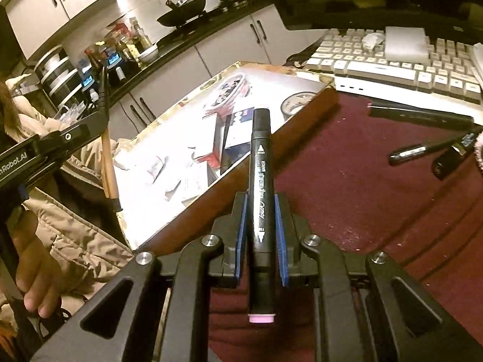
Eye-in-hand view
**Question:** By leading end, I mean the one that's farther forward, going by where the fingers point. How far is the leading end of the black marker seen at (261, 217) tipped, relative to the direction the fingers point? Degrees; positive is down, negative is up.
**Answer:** -35

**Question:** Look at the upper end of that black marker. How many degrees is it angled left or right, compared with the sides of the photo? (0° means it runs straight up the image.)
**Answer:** 1 deg left.

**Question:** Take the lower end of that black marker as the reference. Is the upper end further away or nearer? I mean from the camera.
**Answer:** Further away.

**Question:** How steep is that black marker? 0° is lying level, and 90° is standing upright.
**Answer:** 7 deg.

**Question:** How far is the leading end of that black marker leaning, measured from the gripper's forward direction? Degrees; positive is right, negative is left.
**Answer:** -1

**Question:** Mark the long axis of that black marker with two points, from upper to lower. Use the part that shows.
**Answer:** (260, 109) and (263, 322)

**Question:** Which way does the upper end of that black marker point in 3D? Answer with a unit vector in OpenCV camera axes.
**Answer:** [0.04, -0.87, 0.49]

